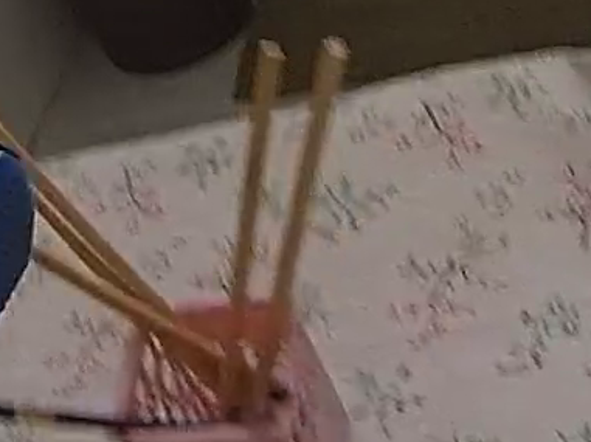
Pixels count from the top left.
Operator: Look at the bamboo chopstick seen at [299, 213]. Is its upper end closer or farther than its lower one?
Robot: closer
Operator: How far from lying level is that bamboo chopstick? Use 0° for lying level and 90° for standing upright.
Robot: 52 degrees
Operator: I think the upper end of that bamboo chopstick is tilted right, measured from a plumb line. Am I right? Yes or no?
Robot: yes
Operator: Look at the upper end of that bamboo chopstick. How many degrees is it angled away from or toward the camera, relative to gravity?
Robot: away by 21 degrees
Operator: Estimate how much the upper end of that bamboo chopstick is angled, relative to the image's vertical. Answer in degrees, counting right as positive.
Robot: 12
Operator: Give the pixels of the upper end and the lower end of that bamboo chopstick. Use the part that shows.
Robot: [336, 37] and [264, 387]
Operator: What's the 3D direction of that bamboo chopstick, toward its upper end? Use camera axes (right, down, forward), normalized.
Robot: x=0.19, y=-0.92, z=-0.33
